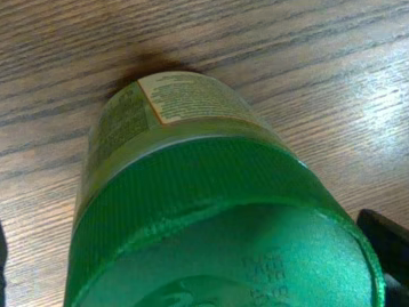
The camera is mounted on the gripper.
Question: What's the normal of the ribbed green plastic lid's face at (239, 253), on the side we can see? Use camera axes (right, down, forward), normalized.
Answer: (0.20, 0.46, -0.87)

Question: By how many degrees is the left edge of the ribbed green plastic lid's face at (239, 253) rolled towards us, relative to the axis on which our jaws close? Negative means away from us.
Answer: 8

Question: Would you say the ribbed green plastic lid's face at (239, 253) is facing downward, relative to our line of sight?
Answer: Yes.

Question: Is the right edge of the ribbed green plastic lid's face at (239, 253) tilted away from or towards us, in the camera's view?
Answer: Away.

